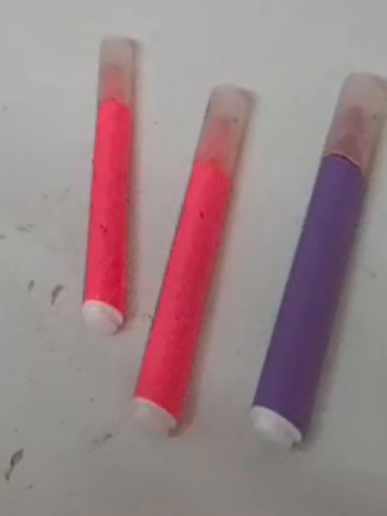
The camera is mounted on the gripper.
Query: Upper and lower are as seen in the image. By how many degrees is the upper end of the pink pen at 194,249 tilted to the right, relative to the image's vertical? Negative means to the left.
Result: 13
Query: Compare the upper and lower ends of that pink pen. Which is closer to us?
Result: lower
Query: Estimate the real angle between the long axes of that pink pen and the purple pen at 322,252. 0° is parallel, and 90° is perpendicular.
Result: 5 degrees
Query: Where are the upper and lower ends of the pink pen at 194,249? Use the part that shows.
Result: 232,85 and 154,425
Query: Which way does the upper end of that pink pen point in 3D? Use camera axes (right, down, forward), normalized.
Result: (0.26, -0.85, 0.46)
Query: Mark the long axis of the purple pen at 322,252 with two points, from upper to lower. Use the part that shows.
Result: 367,73 and 274,441
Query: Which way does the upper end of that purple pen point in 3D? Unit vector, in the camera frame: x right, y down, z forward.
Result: (0.34, -0.83, 0.44)
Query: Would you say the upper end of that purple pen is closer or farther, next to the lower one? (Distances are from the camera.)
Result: farther
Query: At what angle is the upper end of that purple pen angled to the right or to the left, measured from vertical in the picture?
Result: right by 14 degrees
